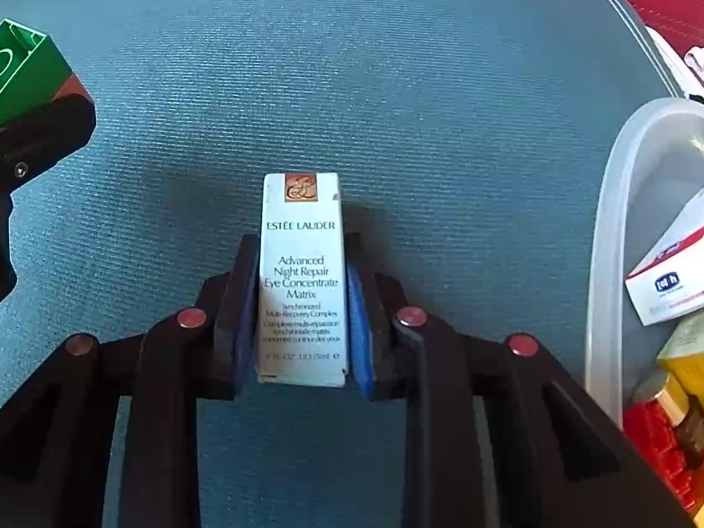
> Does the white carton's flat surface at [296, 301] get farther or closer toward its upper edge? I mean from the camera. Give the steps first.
Normal (right, down, forward): [0.05, -0.24, -0.97]
Result: farther
